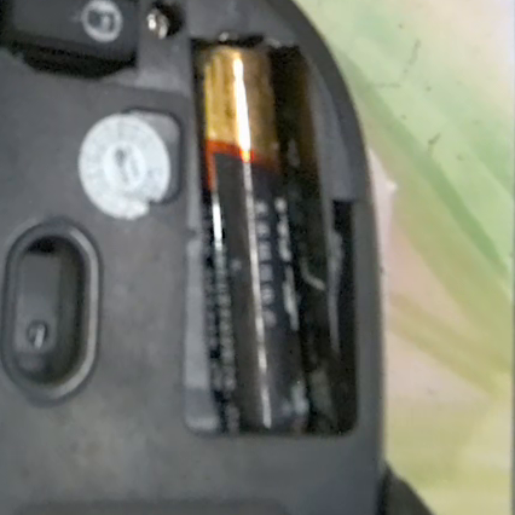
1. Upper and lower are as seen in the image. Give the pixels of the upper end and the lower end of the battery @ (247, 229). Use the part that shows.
(233, 42) and (261, 432)
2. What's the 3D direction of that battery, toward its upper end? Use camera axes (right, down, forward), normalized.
x=-0.06, y=-0.99, z=0.13
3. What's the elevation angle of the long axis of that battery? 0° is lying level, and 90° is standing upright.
4°
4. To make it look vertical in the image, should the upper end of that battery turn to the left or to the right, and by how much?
turn it to the right by 4°
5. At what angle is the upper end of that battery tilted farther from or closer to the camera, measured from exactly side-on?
farther from the camera by 9°
